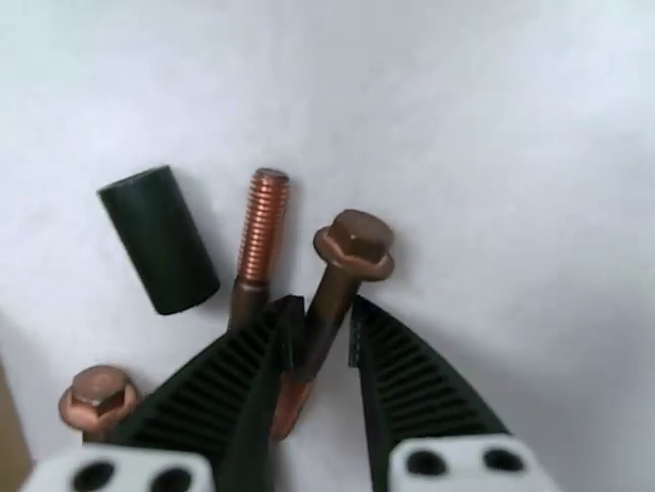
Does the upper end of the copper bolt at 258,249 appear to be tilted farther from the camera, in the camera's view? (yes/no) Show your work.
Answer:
Ends: upper 273,169; lower 243,330
Axis, lower to upper (right, down, forward): x=0.22, y=-0.92, z=-0.32
Result: no
